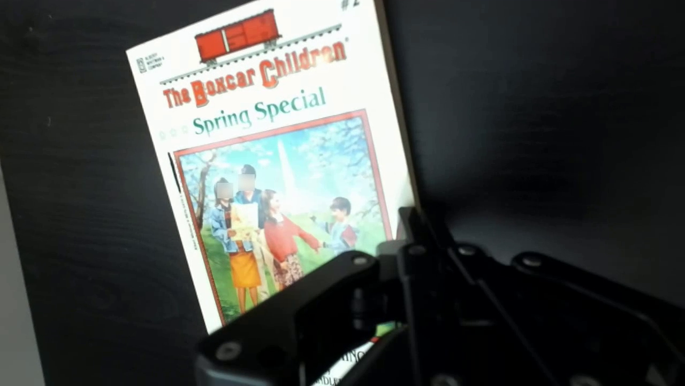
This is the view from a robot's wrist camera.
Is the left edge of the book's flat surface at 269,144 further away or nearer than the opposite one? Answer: further away
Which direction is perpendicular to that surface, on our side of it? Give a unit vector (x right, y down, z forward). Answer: x=-0.37, y=0.21, z=-0.91
